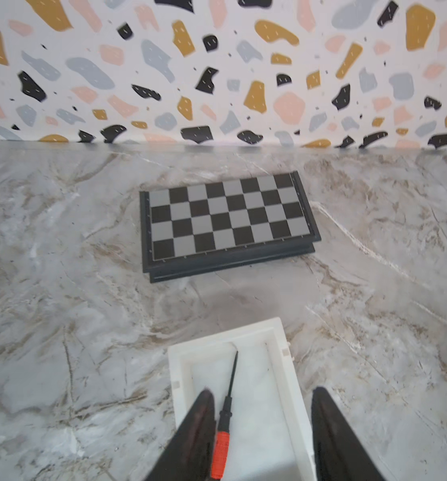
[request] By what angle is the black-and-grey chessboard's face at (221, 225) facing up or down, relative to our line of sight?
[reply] 32 degrees up
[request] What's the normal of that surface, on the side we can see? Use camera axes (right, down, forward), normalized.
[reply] x=-0.05, y=-0.48, z=-0.88
